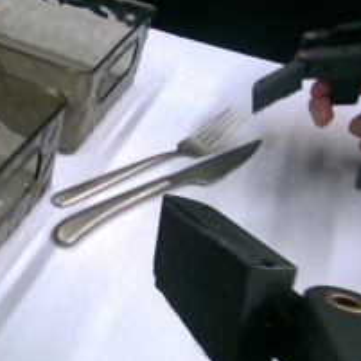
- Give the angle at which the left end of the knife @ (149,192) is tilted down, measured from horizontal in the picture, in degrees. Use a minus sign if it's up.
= 22
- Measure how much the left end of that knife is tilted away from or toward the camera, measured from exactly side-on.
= 42 degrees toward.
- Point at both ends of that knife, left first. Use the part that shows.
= (51,231) and (264,146)
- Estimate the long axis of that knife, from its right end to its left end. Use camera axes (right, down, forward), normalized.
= [-0.67, 0.29, -0.68]
